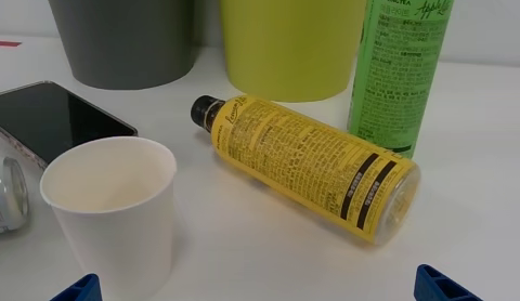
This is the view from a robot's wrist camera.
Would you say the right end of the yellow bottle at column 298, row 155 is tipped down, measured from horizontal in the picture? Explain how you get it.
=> Ends: right column 407, row 209; left column 194, row 103
Result: yes
